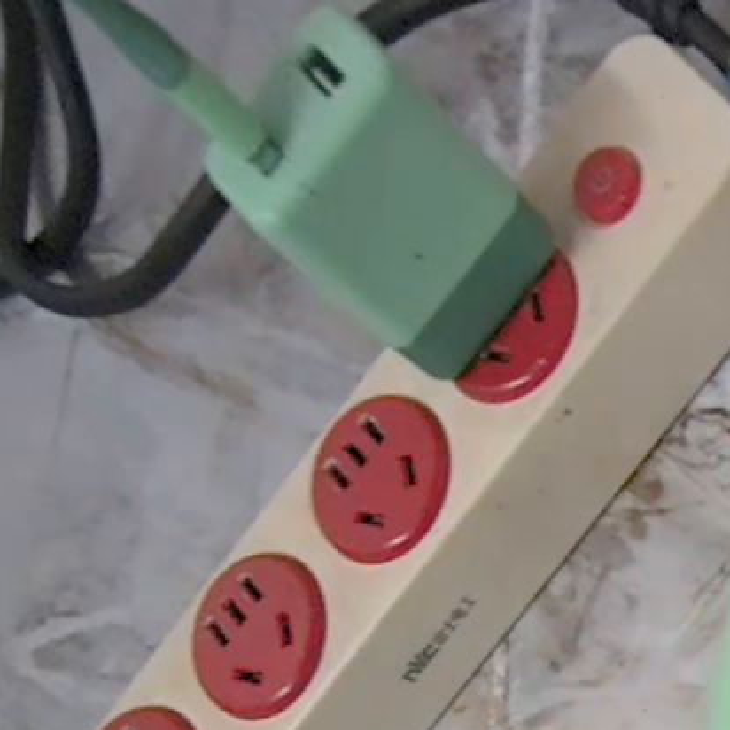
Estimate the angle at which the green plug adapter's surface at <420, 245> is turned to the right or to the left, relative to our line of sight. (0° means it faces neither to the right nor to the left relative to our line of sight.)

right by 26 degrees

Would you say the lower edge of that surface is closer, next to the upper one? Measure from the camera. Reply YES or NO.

NO

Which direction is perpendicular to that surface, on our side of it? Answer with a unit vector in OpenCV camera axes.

[0.38, 0.43, -0.82]

